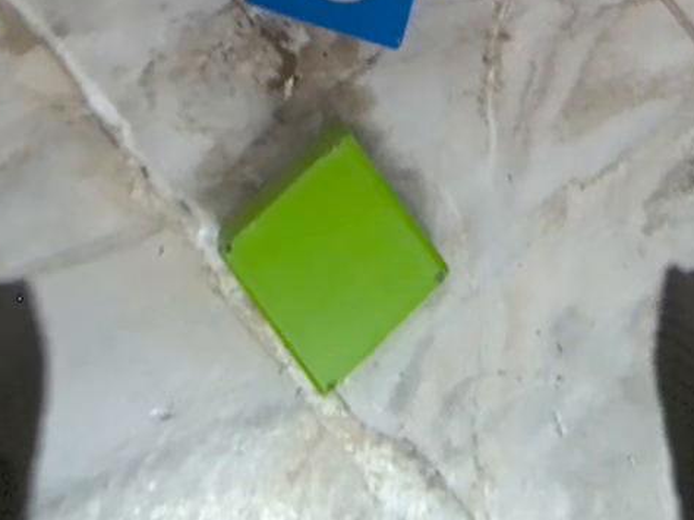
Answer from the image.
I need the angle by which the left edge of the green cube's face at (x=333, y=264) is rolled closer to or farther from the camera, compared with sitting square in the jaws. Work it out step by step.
Normal (right, down, forward): (0.11, 0.26, -0.96)
Line between the fingertips: (1.00, -0.01, 0.00)
Result: closer by 6°

